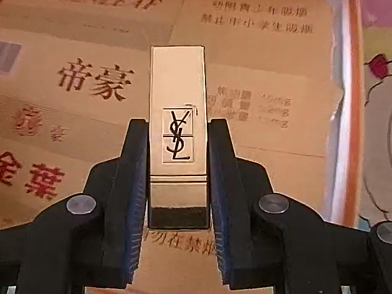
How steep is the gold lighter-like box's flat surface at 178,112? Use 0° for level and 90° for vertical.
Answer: 9°
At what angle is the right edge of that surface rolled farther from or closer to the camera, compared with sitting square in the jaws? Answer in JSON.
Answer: {"direction": "closer", "degrees": 1}
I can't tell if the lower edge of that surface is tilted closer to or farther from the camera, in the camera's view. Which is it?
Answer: Closer
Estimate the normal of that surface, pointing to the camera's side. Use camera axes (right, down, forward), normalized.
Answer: (0.02, -0.27, -0.96)
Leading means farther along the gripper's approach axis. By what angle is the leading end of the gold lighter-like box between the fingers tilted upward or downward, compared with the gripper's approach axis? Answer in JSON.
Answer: {"direction": "up", "degrees": 44}
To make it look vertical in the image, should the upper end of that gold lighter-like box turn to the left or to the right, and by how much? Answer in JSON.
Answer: {"turn": "right", "degrees": 2}
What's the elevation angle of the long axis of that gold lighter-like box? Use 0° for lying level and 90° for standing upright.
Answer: 9°
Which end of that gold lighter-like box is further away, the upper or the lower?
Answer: Upper
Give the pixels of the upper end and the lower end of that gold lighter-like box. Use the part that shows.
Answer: 174,46 and 179,229
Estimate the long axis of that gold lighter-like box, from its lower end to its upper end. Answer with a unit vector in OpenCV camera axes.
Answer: (-0.05, -0.97, 0.23)
